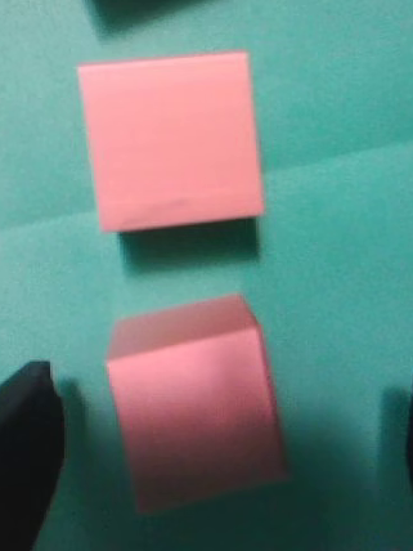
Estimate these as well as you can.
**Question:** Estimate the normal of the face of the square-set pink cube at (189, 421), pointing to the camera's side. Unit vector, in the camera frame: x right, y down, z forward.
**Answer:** (0.08, 0.17, -0.98)

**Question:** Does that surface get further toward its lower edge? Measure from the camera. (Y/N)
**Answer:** Y

